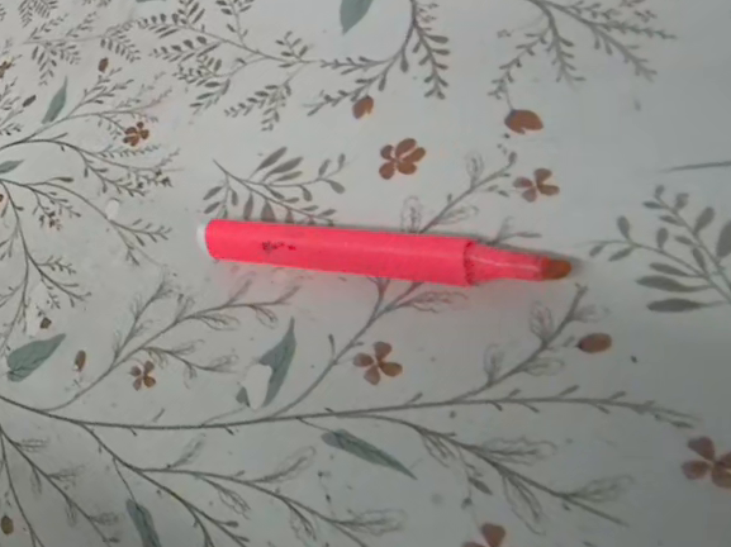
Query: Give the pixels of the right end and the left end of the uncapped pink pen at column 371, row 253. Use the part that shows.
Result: column 571, row 272 and column 204, row 238
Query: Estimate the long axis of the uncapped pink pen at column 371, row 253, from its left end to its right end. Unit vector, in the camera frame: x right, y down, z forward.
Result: (0.92, 0.08, -0.39)
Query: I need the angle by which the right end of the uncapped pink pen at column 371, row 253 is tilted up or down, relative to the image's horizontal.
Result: 5 degrees down
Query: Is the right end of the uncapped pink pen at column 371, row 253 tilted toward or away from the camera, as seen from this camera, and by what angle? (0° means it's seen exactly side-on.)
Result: 23 degrees toward
